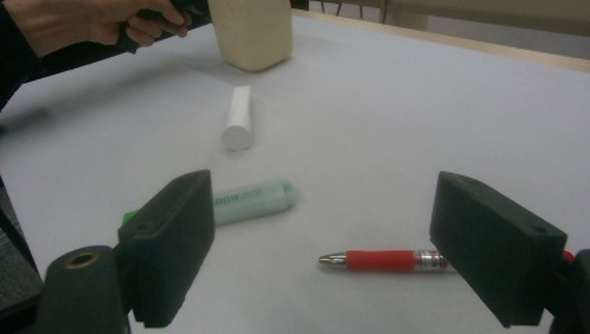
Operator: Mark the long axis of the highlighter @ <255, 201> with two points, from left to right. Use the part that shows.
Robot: <212, 210> and <296, 192>
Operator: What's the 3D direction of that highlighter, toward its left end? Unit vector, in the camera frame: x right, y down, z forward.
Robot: (-0.97, 0.20, -0.12)
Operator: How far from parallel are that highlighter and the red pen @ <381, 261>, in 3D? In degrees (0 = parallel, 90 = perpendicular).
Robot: 17 degrees
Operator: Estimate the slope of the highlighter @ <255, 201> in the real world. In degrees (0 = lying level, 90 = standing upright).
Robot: 0 degrees
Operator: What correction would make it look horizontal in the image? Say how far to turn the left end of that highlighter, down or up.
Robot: turn it 12 degrees up
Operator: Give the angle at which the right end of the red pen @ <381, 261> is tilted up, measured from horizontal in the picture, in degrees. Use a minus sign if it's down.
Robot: -1
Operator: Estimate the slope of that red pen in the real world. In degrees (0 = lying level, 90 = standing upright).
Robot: 1 degree
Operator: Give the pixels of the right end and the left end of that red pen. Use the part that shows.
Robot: <450, 261> and <319, 260>
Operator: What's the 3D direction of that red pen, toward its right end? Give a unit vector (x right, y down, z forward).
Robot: (0.99, -0.02, -0.11)
